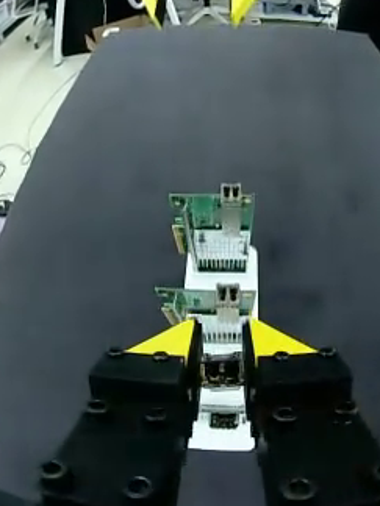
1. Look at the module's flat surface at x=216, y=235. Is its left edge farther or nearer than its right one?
Farther
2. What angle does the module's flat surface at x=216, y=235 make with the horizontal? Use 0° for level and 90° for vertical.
88 degrees
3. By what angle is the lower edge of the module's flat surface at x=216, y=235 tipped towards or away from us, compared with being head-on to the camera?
59 degrees away from us
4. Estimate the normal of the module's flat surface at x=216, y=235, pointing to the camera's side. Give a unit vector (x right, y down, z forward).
x=-0.12, y=0.88, z=-0.46
